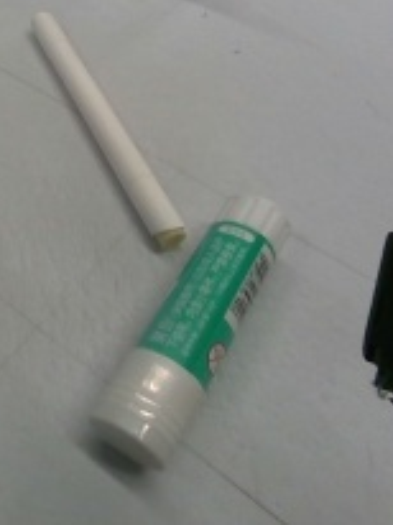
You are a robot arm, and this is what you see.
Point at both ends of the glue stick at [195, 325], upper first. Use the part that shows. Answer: [269, 201] and [120, 451]
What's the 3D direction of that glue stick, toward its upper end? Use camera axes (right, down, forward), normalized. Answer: (0.45, -0.73, 0.51)
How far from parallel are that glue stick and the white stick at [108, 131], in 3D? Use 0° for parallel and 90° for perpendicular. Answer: 55°
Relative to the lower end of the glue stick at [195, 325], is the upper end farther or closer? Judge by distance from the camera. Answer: farther
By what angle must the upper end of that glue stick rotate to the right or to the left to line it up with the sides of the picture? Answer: turn it left by 31°
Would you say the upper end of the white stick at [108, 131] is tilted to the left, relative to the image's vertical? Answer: yep
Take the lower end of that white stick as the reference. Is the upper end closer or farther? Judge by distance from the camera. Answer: farther
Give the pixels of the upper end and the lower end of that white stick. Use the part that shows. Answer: [37, 13] and [177, 245]
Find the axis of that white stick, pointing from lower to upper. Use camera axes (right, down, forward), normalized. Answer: (-0.47, -0.80, 0.38)
